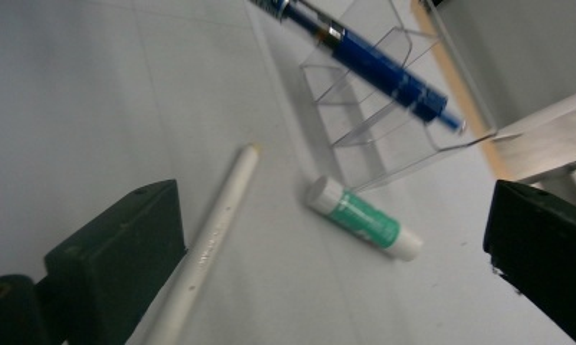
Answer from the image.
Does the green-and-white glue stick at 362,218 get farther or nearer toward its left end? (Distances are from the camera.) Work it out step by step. Ends: left 311,187; right 417,252
Axis, right to left (right, down, forward): [-0.83, -0.51, -0.25]
Result: Nearer
